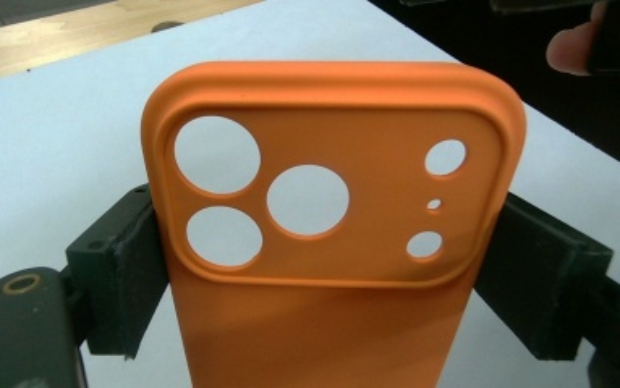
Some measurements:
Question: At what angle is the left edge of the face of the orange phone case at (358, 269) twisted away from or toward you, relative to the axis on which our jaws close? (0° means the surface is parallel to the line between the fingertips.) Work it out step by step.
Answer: Normal (right, down, forward): x=0.05, y=0.44, z=-0.90
Line between the fingertips: x=1.00, y=0.00, z=0.09
Result: away by 2°

